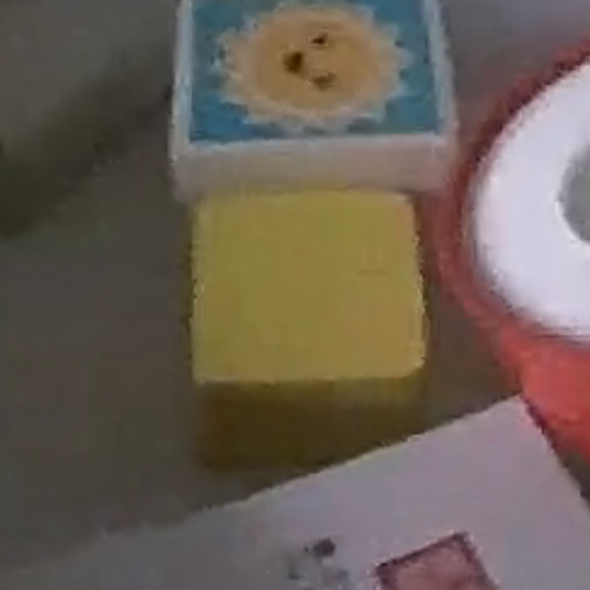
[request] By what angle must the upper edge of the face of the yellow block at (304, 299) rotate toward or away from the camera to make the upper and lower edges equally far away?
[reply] turn it 29 degrees toward the camera
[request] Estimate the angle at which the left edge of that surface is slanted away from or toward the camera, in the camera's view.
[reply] 4 degrees away
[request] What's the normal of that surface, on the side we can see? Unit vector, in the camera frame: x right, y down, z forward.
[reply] (-0.06, -0.49, -0.87)
